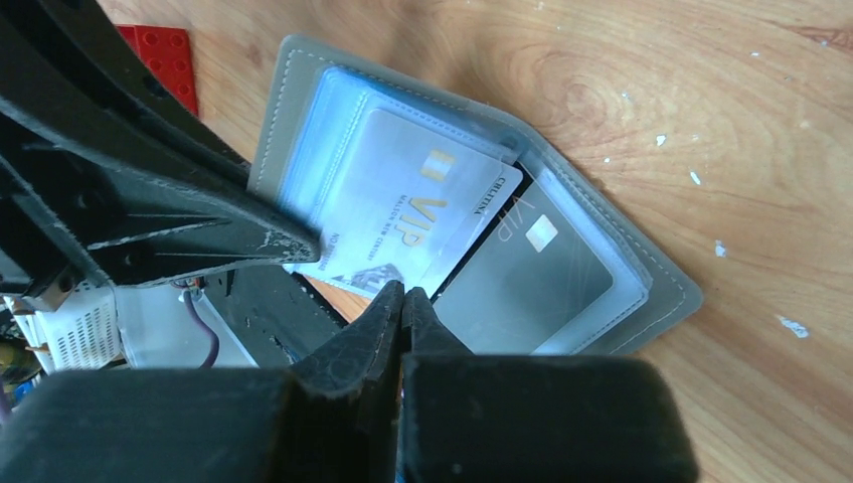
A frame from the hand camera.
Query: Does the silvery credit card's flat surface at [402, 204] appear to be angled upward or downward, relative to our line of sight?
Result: Downward
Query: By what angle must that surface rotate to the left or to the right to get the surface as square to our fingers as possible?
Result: Turn it 3° to the right
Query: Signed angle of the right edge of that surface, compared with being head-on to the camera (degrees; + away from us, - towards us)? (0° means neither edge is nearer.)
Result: -6
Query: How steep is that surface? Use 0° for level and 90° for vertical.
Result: 45°
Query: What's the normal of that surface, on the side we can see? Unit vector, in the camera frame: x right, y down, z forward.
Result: x=-0.05, y=0.72, z=-0.69
